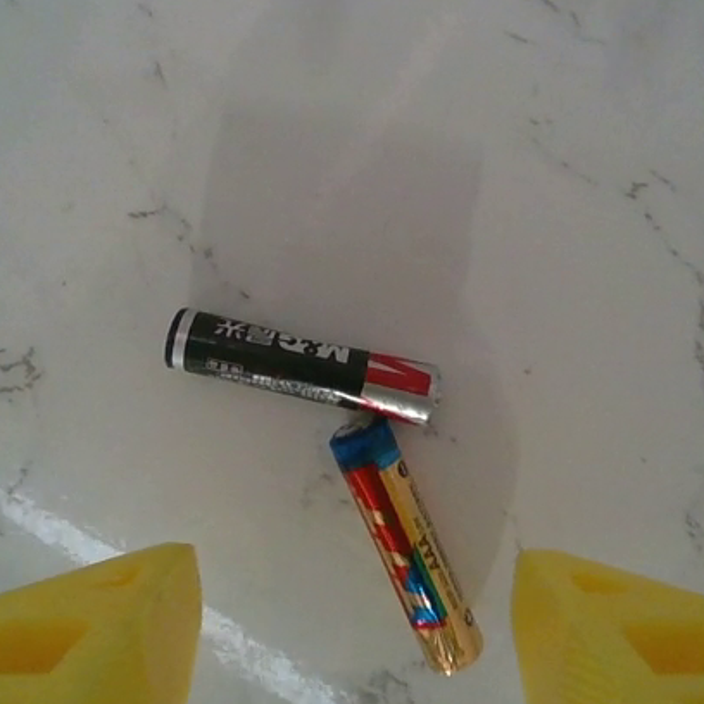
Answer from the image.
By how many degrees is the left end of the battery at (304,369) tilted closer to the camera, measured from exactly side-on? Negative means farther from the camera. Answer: -4
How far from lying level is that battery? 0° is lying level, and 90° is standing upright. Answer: 1°.
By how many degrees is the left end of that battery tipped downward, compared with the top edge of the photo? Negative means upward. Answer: -13
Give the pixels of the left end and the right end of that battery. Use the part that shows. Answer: (167,338) and (438,399)
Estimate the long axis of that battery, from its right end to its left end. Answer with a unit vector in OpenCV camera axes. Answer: [-0.98, -0.22, 0.00]
